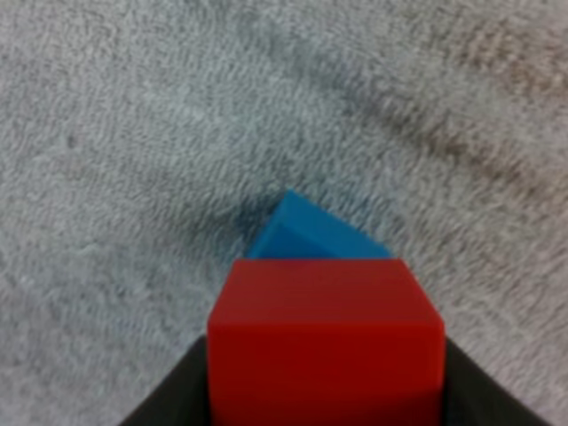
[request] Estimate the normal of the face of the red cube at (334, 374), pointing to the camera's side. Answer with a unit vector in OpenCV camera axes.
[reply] x=-0.02, y=0.12, z=-0.99
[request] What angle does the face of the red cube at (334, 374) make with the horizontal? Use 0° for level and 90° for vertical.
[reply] 9°
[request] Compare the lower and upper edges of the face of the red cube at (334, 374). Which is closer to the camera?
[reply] the upper edge
